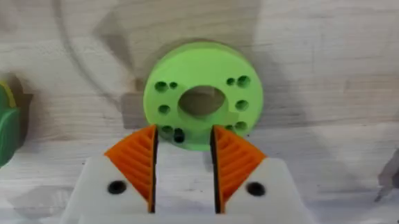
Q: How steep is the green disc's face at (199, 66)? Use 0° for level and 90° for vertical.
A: 0°
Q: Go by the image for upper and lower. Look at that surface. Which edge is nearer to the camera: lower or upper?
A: upper
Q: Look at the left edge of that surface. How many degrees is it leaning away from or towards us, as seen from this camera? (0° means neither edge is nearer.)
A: 3° towards
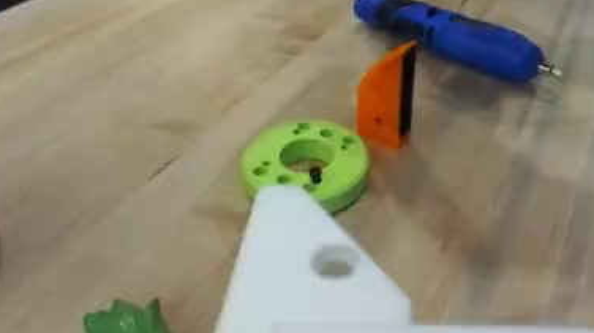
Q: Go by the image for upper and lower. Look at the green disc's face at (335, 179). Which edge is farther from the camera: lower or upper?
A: upper
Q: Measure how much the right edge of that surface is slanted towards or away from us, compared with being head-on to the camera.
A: 2° towards
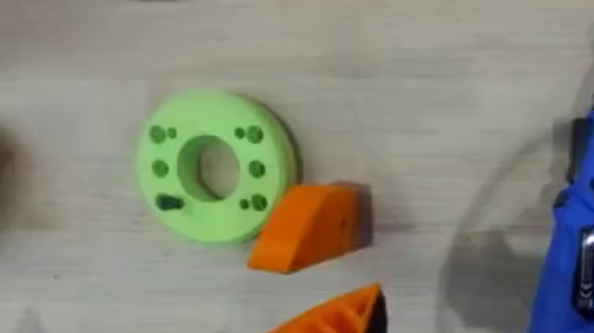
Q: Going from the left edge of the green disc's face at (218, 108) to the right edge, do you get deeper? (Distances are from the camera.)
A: no
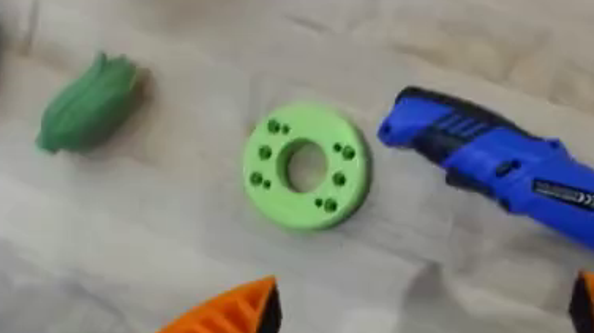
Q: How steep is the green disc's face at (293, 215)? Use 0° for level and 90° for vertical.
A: 1°
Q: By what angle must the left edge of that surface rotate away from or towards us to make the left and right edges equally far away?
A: turn it 20° towards us
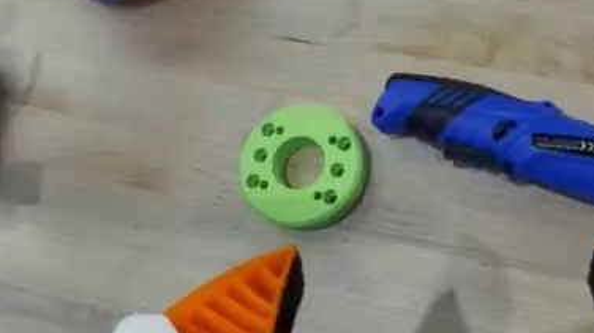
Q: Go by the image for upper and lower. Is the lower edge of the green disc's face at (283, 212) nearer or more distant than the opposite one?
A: nearer
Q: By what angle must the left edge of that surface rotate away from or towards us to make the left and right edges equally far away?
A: turn it 23° towards us
